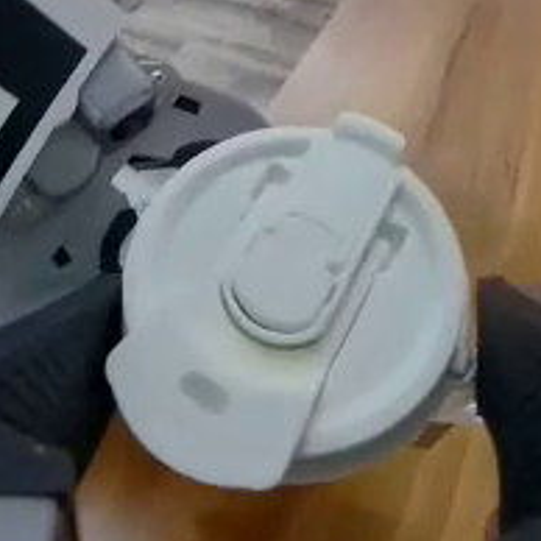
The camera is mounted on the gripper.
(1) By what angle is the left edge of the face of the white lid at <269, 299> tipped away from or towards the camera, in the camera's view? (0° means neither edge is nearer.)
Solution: away by 4°
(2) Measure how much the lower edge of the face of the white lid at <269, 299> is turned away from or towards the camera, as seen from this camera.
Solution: towards by 10°
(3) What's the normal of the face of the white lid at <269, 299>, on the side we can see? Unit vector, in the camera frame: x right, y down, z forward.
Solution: x=-0.06, y=-0.24, z=-0.97
